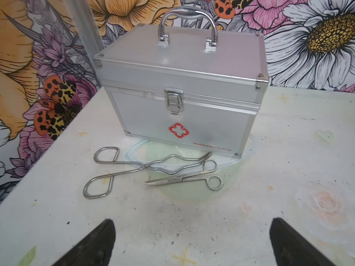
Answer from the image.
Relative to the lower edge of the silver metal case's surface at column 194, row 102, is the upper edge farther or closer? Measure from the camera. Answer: Closer.
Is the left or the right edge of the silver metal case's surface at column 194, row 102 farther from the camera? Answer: Left.
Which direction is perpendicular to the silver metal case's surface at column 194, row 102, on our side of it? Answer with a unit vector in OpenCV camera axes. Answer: (-0.31, 0.70, -0.64)
